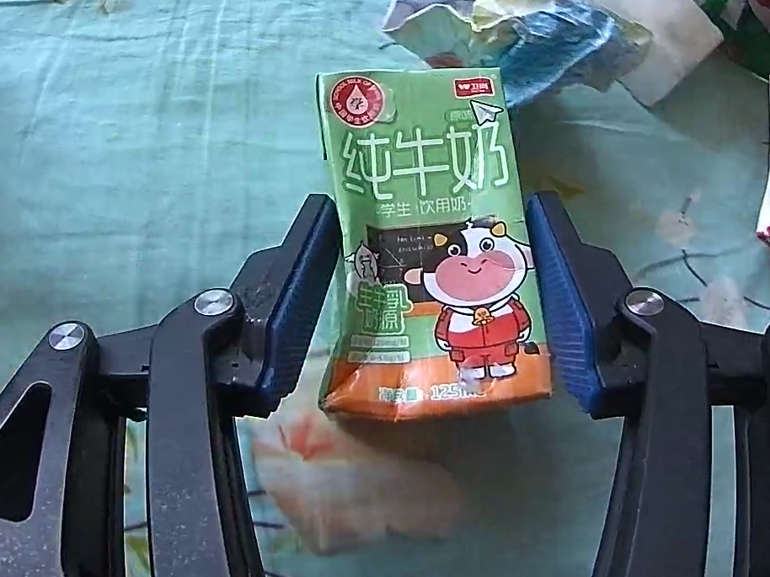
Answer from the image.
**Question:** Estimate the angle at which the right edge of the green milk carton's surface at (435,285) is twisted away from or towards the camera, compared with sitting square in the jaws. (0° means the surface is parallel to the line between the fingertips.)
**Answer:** 0 deg

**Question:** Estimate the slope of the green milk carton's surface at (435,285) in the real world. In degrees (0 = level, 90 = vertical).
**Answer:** 15 deg

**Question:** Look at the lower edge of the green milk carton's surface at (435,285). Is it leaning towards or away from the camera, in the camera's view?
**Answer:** towards the camera

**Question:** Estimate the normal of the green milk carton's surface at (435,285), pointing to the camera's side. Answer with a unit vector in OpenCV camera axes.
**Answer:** [-0.06, -0.15, -0.99]

